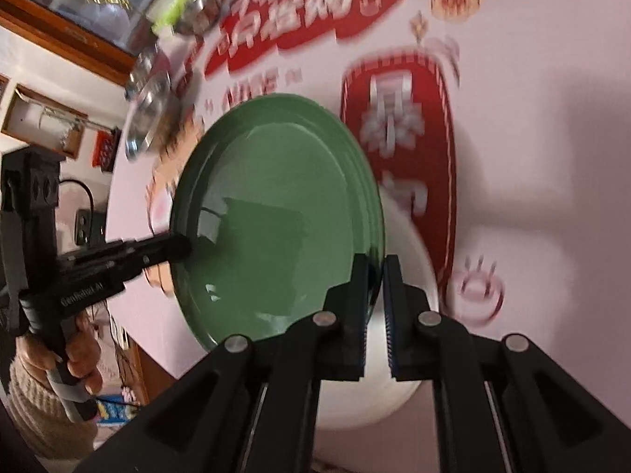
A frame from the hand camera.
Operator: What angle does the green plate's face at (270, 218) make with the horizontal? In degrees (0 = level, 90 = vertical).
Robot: 5 degrees.
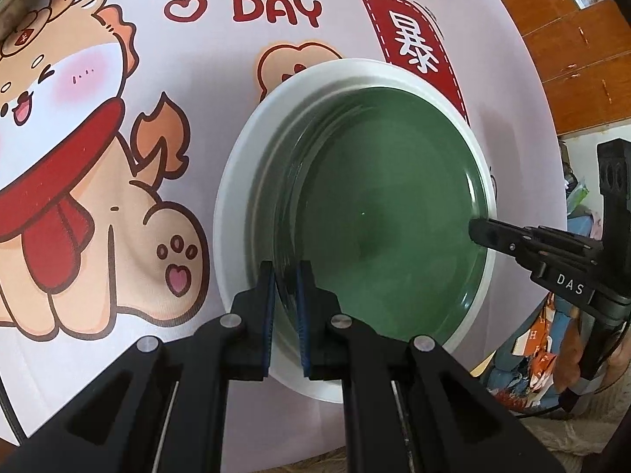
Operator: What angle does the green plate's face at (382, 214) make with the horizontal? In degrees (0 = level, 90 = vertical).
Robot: 3 degrees.
